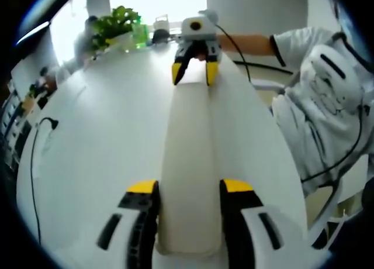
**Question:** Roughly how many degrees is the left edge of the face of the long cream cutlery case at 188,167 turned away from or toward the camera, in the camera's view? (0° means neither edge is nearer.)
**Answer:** 4° away from the camera

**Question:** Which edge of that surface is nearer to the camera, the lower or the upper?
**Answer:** the lower edge

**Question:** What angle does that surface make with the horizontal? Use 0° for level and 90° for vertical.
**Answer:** 2°

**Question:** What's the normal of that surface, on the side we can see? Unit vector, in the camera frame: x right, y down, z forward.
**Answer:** [-0.08, -0.60, -0.79]

